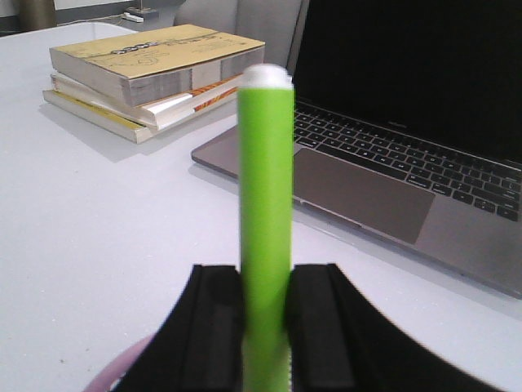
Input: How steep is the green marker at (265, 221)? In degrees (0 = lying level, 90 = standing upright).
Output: 69 degrees.
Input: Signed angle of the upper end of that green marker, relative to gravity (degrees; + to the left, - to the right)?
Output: 5
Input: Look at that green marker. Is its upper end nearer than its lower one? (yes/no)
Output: Yes.
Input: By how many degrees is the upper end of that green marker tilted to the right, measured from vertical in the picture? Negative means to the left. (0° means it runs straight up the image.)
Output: 0
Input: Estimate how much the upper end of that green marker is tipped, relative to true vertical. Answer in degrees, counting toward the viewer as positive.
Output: -21
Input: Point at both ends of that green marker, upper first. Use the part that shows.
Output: (266, 64) and (263, 391)
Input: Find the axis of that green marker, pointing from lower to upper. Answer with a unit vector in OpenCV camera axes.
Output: x=0.01, y=-0.97, z=-0.26
